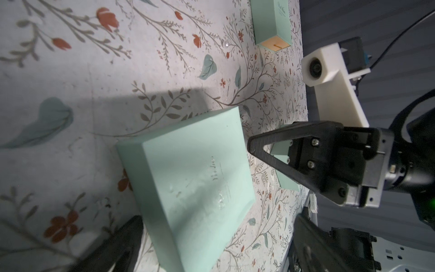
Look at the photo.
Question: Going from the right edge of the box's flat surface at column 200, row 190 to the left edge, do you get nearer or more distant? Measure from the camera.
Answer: Nearer

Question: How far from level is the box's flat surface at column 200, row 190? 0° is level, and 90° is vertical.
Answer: 2 deg

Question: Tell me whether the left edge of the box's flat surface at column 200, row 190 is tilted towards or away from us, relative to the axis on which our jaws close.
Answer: Towards

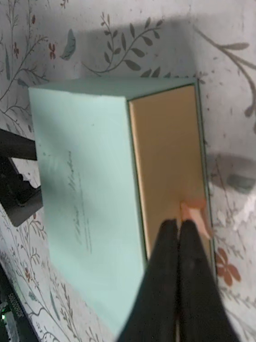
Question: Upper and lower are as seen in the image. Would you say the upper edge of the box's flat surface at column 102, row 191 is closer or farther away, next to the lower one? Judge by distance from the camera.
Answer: Closer

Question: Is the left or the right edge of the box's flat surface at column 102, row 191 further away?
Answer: Left

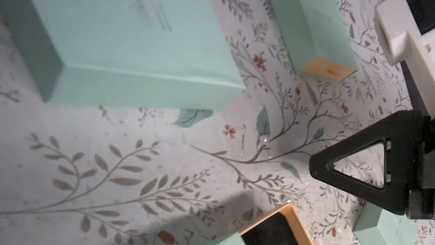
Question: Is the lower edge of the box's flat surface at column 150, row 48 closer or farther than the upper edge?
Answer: Closer

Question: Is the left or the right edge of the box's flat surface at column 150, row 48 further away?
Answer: Right

